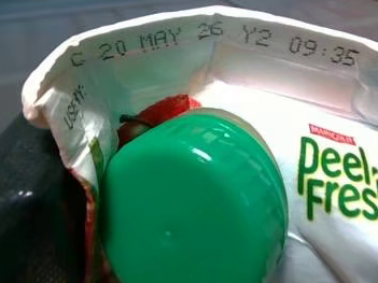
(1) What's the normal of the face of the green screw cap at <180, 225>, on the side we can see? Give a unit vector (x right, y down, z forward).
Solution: x=-0.31, y=0.24, z=-0.92
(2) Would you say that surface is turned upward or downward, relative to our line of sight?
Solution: Downward
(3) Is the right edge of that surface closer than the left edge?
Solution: Yes
